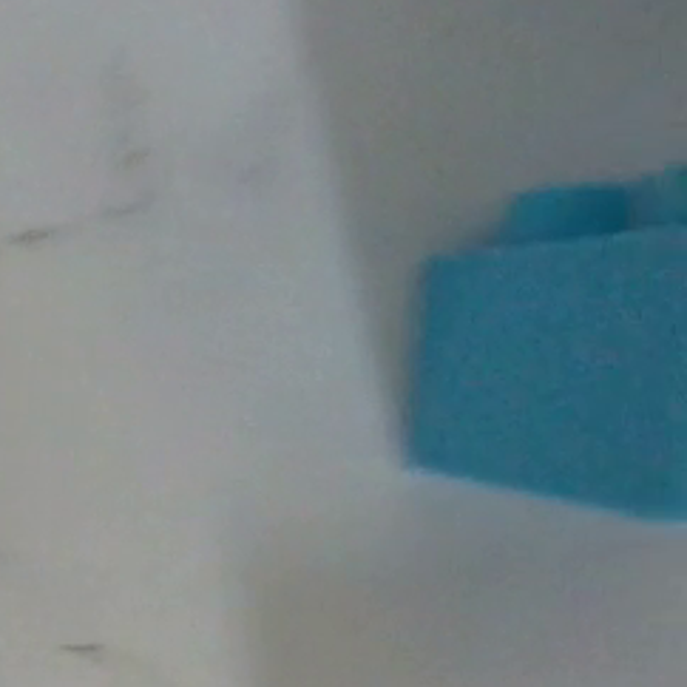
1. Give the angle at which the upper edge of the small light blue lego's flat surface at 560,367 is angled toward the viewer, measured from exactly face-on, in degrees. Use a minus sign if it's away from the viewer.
0
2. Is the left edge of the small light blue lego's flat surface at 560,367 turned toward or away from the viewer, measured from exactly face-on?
Away from the viewer
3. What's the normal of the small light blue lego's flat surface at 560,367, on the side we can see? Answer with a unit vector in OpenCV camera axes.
[-0.89, 0.01, -0.45]
